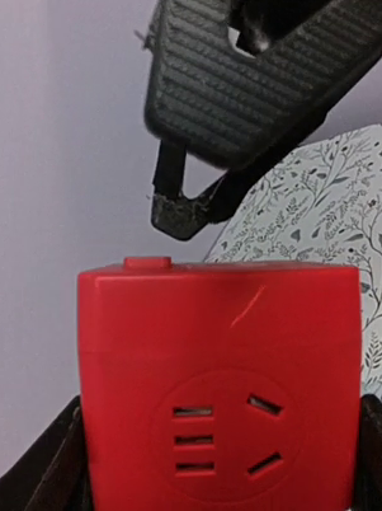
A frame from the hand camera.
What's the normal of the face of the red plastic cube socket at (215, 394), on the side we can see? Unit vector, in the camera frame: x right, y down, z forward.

[0.03, 0.00, -1.00]

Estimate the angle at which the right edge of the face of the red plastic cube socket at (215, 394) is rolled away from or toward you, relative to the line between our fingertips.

away by 6 degrees

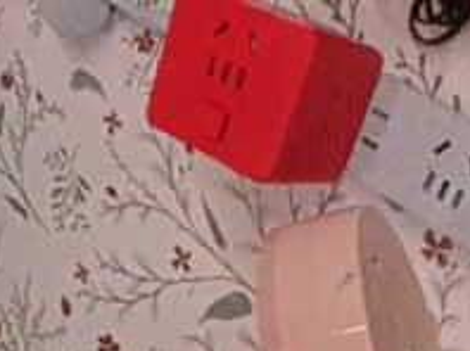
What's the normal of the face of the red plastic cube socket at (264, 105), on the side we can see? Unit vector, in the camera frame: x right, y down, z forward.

[-0.54, 0.04, -0.84]

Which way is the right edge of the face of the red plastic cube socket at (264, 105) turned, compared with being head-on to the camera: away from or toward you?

toward

